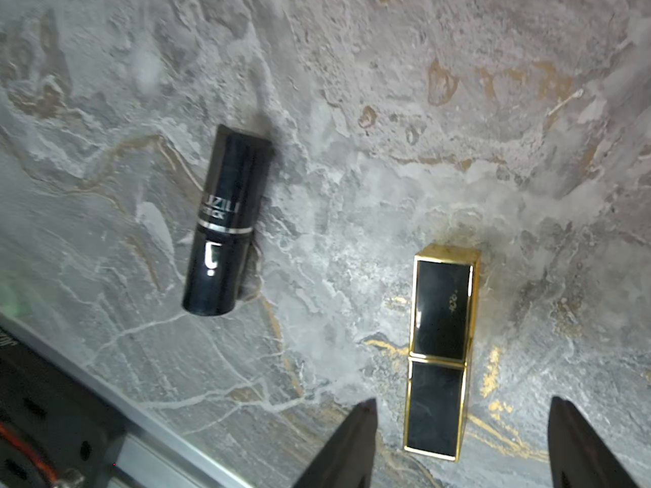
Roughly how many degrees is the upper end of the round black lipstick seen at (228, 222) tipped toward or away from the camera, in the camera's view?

19° toward

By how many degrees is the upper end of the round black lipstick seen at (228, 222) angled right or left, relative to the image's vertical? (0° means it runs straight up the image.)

10° right

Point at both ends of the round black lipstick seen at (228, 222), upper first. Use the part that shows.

(244, 131) and (211, 316)

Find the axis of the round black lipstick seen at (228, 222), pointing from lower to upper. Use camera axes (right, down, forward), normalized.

(0.21, -0.93, -0.32)

